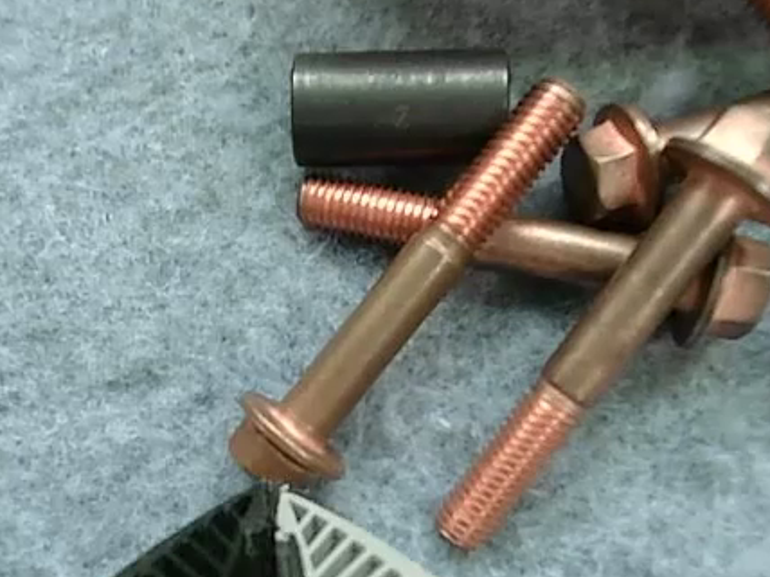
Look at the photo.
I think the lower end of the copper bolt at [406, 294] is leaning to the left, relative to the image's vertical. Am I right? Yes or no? Yes
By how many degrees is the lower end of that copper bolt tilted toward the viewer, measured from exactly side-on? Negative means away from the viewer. 4
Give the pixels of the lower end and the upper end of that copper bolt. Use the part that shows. [255, 477] and [574, 89]
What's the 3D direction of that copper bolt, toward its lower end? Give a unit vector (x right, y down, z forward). [-0.63, 0.77, -0.06]
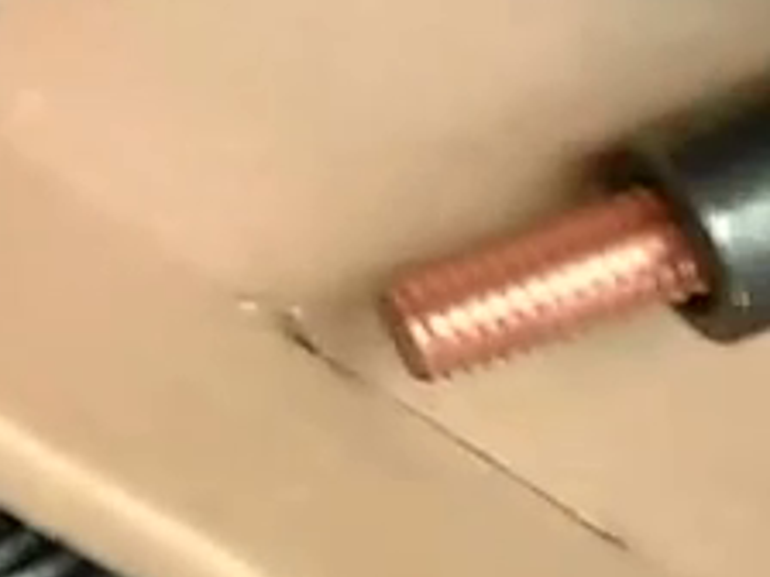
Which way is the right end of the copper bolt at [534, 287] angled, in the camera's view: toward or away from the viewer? Away from the viewer
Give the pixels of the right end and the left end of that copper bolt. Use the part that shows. [681, 226] and [396, 344]
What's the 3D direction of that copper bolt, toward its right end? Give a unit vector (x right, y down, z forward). [0.90, -0.42, 0.07]
